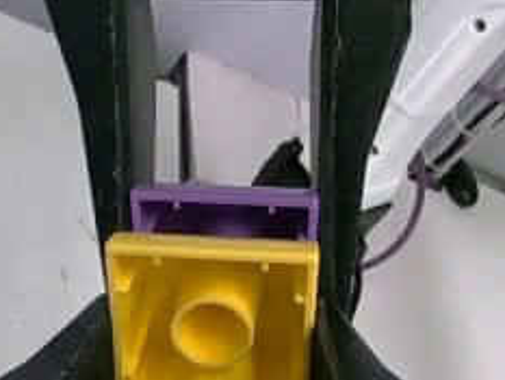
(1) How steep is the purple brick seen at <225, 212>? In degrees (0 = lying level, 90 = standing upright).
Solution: 32°
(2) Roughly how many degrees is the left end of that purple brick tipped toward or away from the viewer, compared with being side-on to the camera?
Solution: Away by 6°
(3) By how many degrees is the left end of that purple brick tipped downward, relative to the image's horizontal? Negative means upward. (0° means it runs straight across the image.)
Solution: -3
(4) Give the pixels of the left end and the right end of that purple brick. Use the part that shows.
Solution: <132, 207> and <318, 216>
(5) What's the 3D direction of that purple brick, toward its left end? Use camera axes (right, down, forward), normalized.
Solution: (-1.00, -0.04, 0.08)
